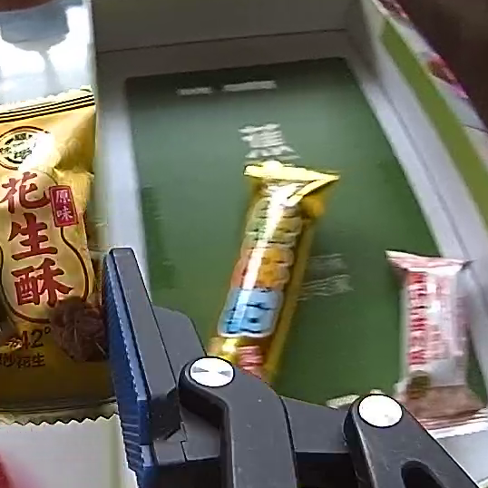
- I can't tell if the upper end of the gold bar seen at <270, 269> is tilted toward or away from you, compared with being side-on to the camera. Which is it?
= away from me
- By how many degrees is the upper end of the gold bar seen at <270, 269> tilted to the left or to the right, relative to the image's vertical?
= to the right by 14 deg
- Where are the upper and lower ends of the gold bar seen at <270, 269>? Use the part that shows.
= <293, 164> and <241, 372>
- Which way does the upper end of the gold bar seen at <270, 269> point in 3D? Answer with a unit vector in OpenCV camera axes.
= [0.21, -0.79, 0.58]
